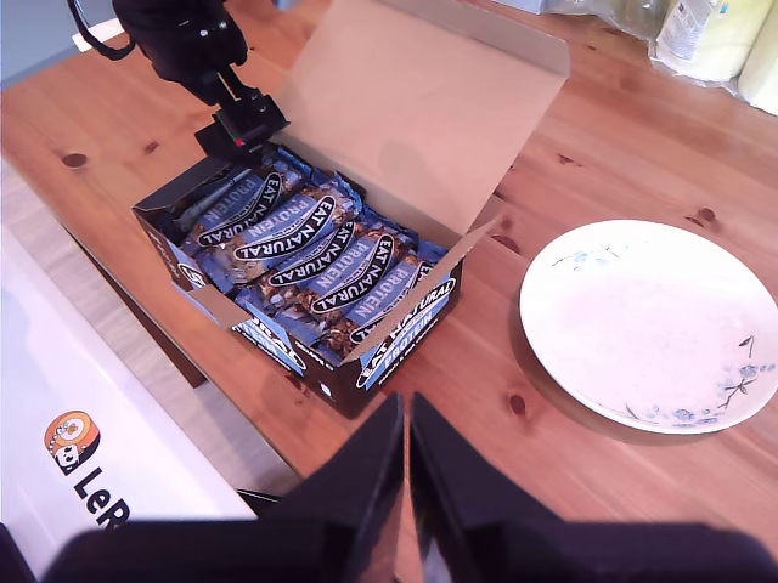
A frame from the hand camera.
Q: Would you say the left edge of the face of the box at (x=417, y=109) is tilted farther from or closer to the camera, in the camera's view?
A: Farther from the camera.
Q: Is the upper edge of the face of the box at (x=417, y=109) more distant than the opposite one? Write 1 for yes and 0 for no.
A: 1
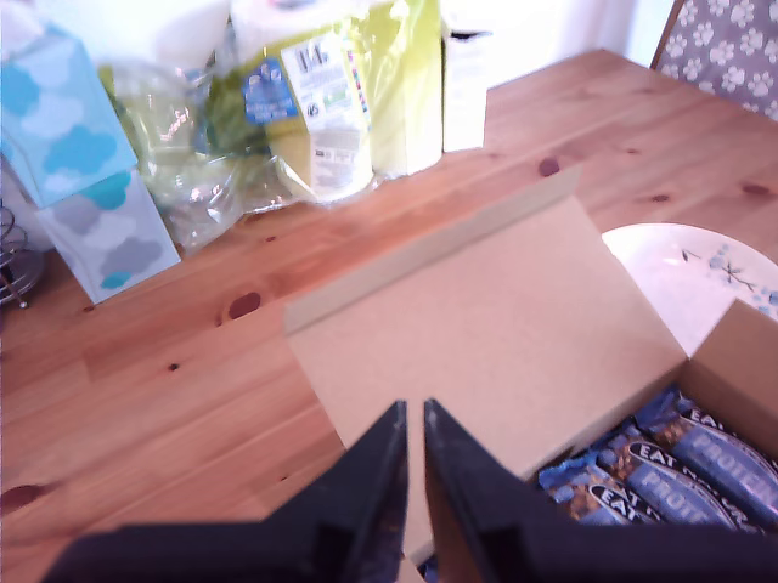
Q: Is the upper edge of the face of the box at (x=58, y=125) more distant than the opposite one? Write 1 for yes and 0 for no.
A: 0
